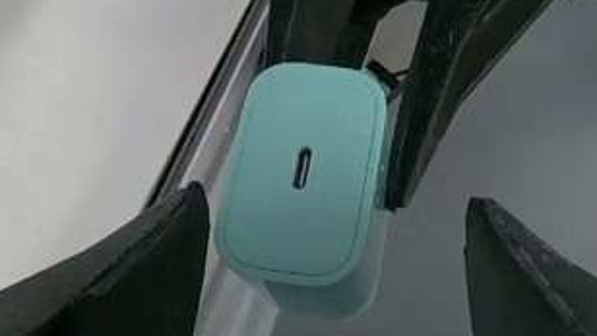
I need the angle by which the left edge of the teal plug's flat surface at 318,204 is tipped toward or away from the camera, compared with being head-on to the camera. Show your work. Normal (right, down, forward): [-0.13, -0.34, -0.93]
Result: away from the camera by 6°
